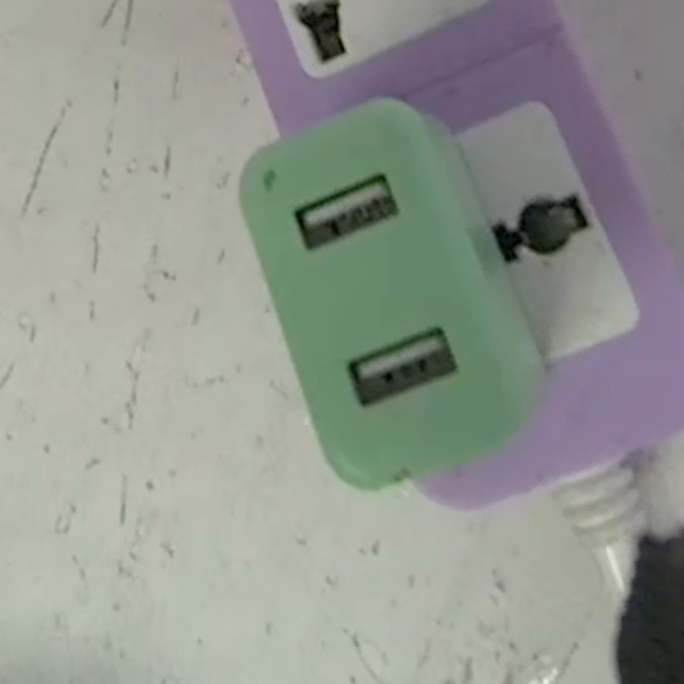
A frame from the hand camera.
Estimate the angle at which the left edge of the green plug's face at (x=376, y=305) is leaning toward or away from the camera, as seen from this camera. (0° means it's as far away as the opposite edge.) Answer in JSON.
{"direction": "away", "degrees": 8}

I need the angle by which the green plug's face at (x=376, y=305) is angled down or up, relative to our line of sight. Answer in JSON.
{"direction": "down", "degrees": 4}

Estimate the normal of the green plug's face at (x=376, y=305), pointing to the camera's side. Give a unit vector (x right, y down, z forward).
x=-0.16, y=0.09, z=-0.98

